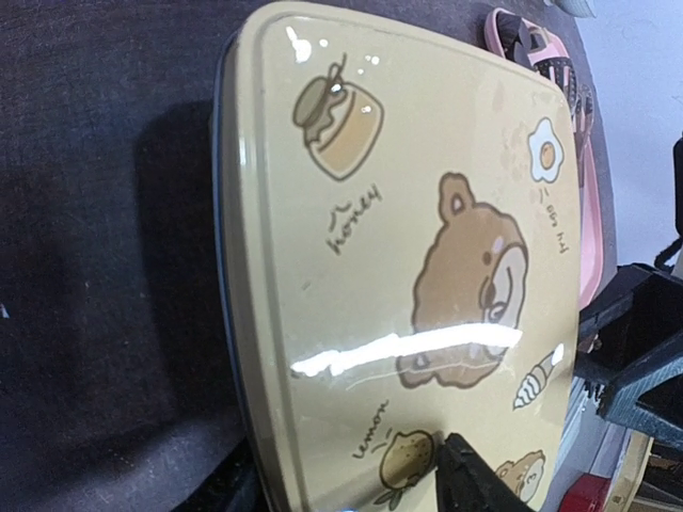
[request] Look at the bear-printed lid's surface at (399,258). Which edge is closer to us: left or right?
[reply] left
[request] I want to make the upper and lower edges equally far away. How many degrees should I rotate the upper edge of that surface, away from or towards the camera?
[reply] turn it away from the camera by 4 degrees
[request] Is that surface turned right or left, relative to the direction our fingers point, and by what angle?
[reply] right by 30 degrees
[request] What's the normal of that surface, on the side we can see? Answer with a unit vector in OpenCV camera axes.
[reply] [0.44, 0.05, -0.90]
